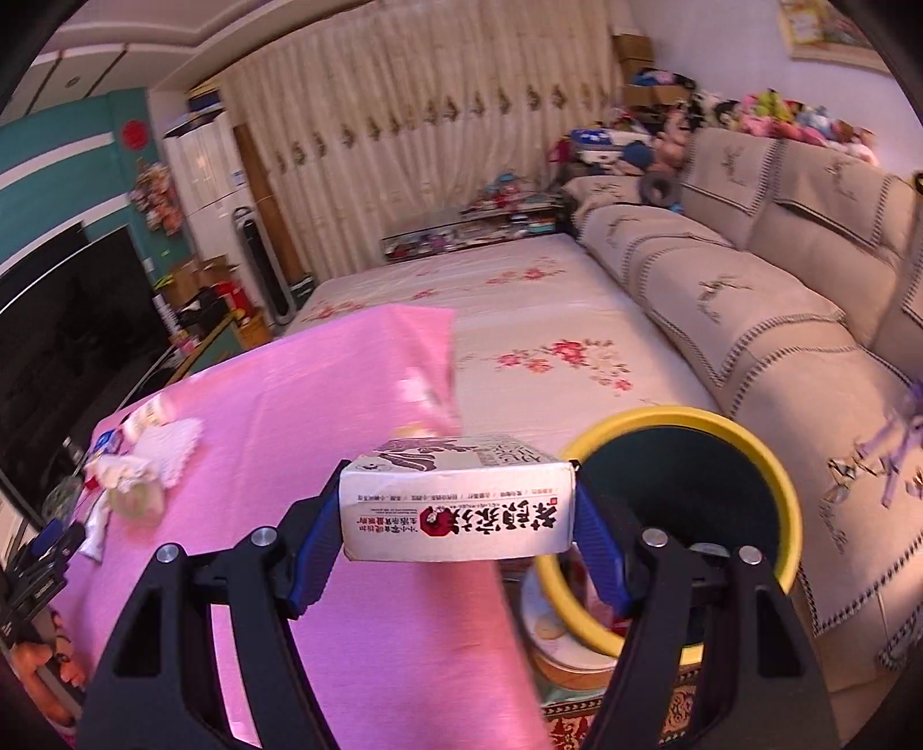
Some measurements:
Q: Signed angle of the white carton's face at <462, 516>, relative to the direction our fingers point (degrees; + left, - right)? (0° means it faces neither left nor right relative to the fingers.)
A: -1
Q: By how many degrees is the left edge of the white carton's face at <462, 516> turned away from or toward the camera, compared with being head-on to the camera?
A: 2 degrees toward the camera
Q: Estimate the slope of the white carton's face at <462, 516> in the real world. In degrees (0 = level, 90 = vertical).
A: 43 degrees
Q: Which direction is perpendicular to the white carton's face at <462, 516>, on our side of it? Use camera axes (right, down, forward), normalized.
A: x=0.03, y=-0.16, z=-0.99
